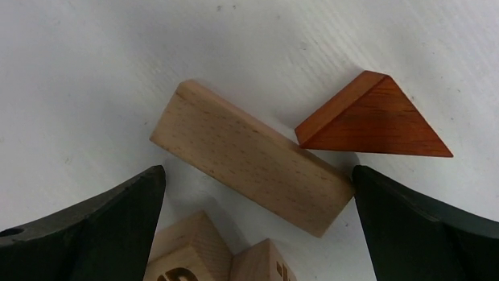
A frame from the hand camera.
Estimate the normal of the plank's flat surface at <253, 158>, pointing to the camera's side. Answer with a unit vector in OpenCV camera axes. (-0.05, 0.25, -0.97)
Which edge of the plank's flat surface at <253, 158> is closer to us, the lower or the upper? upper
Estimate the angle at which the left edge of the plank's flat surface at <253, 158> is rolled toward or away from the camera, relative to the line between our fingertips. 0°
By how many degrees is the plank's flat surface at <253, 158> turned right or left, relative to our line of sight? 3° left
